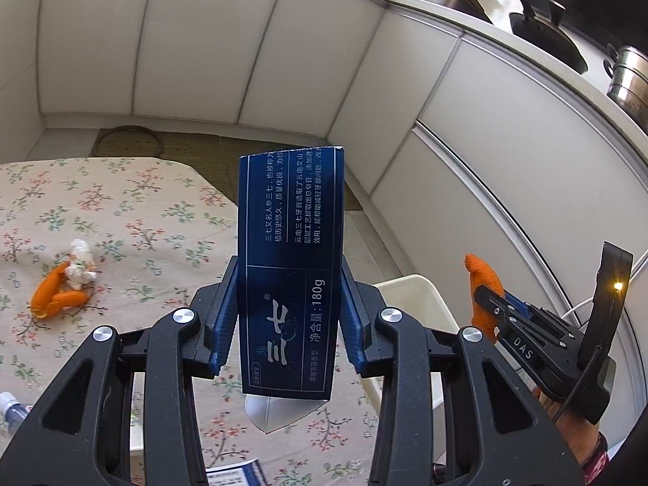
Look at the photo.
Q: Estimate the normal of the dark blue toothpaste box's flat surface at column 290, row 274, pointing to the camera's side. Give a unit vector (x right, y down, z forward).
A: x=-0.03, y=0.10, z=-0.99
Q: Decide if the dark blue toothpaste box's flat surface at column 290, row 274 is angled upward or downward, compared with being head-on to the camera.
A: downward
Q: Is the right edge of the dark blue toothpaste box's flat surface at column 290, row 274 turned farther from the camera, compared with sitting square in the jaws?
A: no
